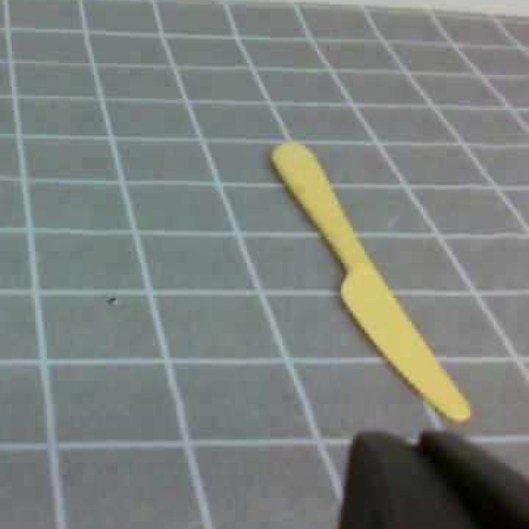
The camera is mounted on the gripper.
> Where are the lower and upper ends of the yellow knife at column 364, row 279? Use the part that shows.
column 450, row 426 and column 284, row 142
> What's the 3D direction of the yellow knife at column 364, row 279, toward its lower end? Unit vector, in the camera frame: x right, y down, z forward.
[0.33, 0.71, -0.63]
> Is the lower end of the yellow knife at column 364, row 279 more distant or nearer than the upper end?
nearer
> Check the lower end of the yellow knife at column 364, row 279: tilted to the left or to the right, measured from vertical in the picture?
right
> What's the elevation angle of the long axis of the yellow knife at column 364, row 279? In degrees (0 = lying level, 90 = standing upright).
2°
